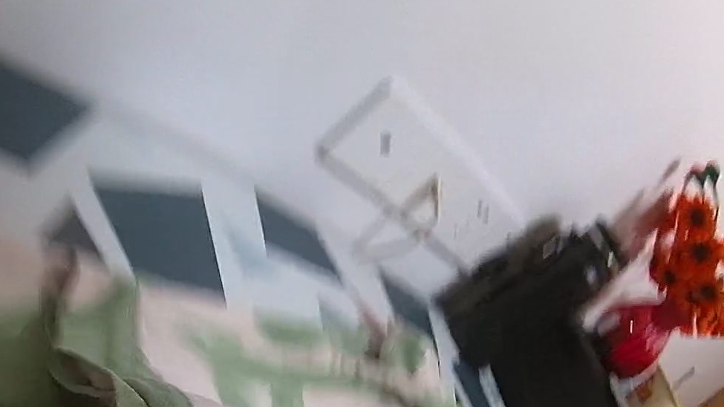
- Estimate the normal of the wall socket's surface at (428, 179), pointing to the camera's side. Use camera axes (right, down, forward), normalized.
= [0.34, 0.62, -0.70]
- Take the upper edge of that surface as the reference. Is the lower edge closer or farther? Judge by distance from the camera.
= Farther
